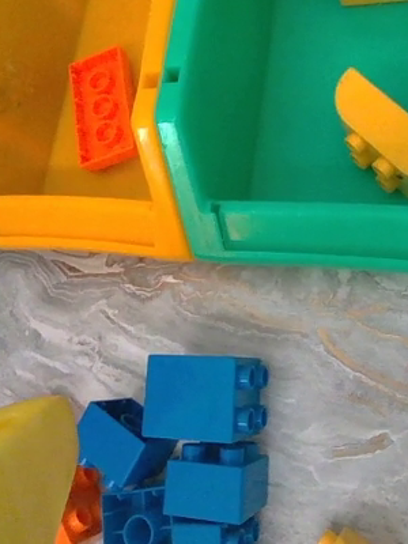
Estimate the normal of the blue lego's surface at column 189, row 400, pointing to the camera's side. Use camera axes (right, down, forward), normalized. (-0.41, -0.16, -0.90)
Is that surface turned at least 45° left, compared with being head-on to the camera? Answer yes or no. No.
